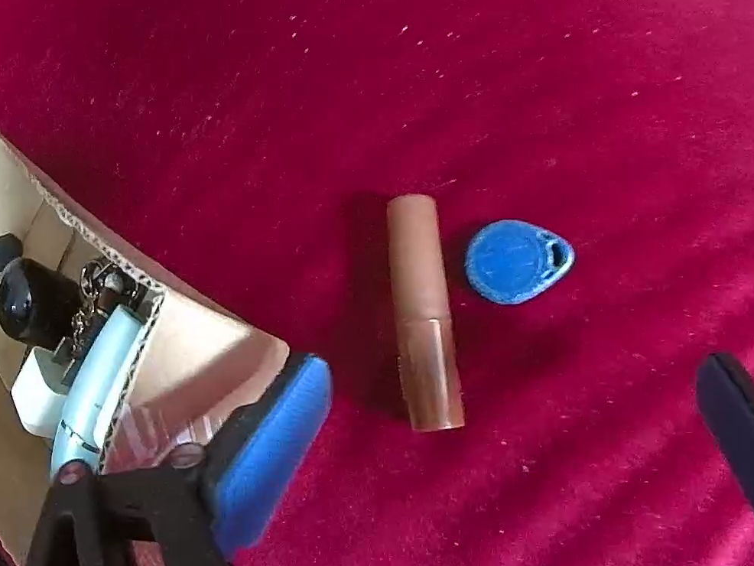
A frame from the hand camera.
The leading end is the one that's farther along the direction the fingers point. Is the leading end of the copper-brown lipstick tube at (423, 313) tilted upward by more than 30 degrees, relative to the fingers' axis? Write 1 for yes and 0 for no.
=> 1
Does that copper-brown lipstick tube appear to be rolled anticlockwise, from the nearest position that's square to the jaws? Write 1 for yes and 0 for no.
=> 1
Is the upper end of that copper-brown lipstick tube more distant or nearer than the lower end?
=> more distant
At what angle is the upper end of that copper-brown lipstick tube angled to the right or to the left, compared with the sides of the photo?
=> 6 degrees left
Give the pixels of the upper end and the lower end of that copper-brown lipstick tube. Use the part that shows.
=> (412, 194) and (438, 431)
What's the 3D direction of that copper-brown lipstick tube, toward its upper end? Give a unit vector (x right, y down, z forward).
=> x=-0.06, y=-0.96, z=0.26
